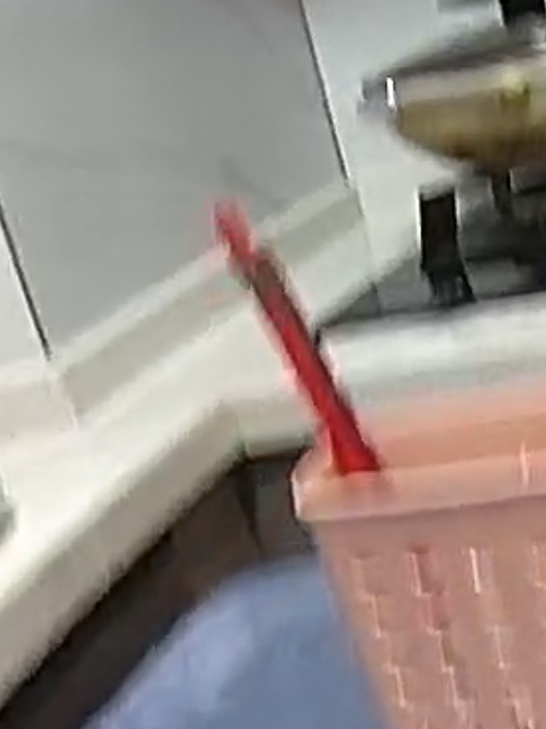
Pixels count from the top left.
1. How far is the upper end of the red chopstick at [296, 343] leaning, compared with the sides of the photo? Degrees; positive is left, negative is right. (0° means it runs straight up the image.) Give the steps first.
Ends: upper [226, 206]; lower [367, 481]
Result: 27
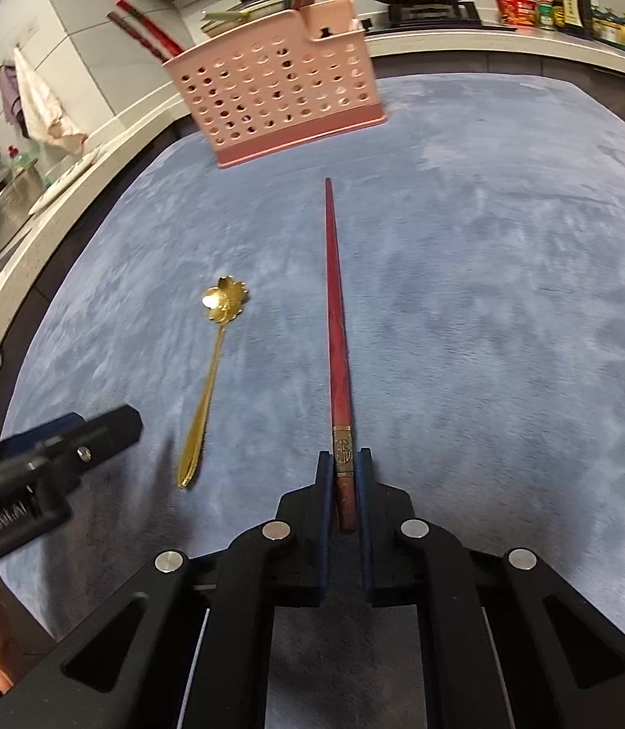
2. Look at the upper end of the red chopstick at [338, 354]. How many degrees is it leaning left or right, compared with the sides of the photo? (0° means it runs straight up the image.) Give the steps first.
Ends: upper [328, 178]; lower [349, 531]
Result: 3° left
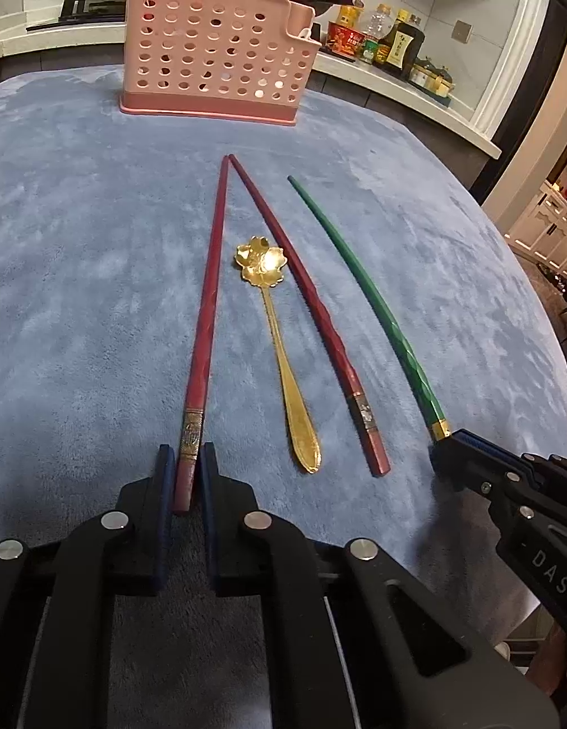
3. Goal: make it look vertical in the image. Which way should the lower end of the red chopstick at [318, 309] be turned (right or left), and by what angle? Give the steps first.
Ends: lower [382, 475]; upper [230, 154]
Result: turn it 25° left
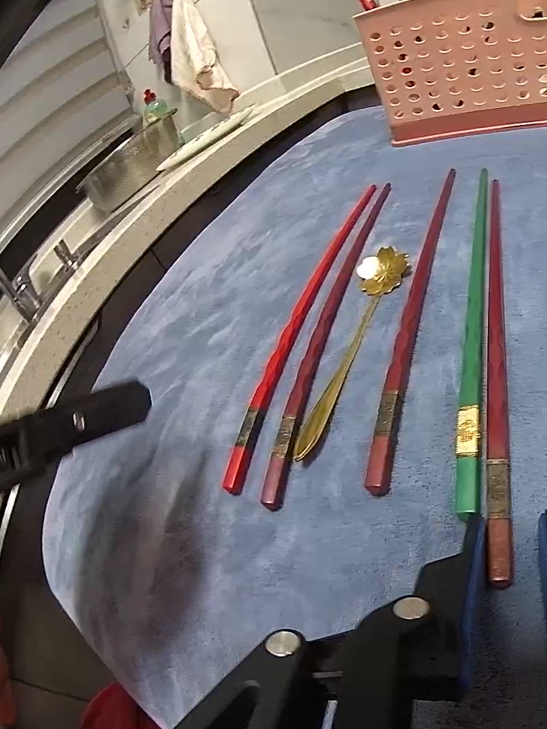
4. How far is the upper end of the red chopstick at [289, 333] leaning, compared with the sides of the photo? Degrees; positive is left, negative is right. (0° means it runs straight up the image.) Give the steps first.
Ends: upper [373, 184]; lower [229, 493]
Result: -25
